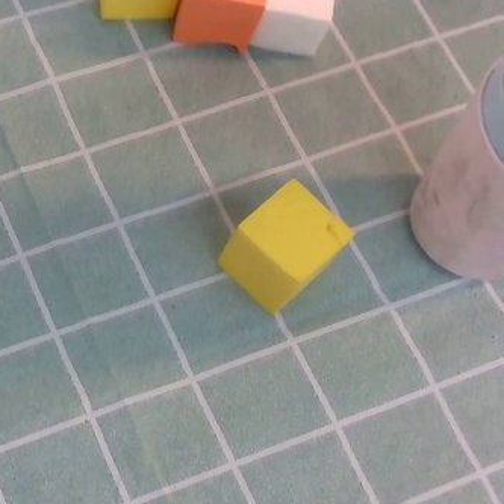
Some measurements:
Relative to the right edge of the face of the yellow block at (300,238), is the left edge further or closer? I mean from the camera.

closer

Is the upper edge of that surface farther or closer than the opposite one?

farther

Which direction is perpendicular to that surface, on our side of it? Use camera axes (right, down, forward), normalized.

[0.26, -0.43, -0.87]

